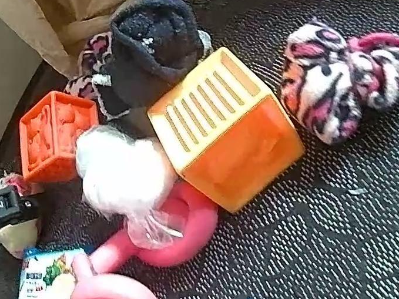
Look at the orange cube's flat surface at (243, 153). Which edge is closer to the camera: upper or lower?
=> Upper
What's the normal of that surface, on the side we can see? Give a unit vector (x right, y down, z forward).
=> [0.37, 0.58, -0.72]
